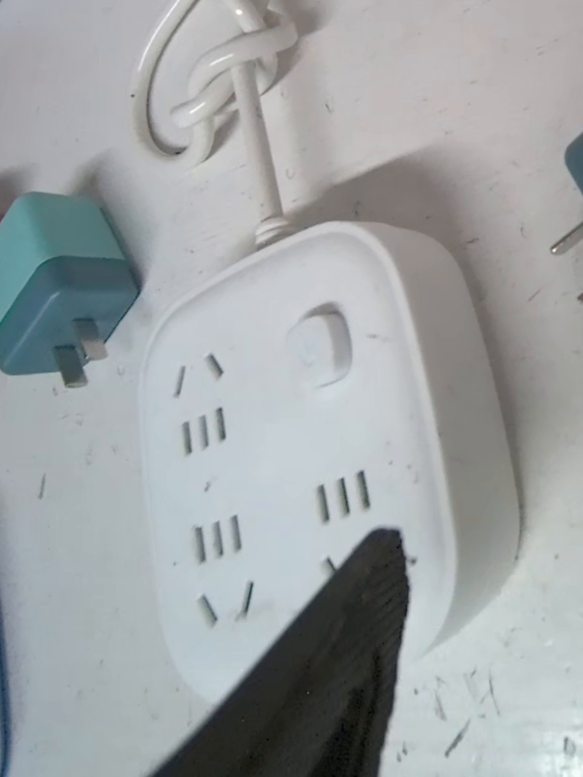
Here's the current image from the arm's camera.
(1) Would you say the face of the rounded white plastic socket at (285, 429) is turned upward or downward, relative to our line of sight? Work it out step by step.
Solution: Normal (right, down, forward): (-0.75, 0.08, -0.66)
Result: downward
